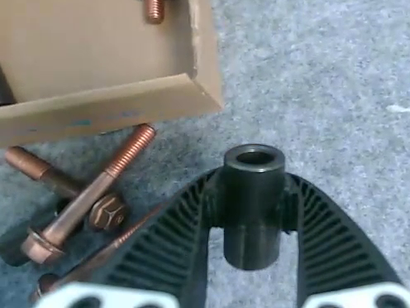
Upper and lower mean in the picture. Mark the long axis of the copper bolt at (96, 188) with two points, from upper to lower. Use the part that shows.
(150, 126) and (33, 261)
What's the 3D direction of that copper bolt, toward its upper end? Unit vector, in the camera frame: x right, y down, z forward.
x=0.57, y=-0.77, z=0.27
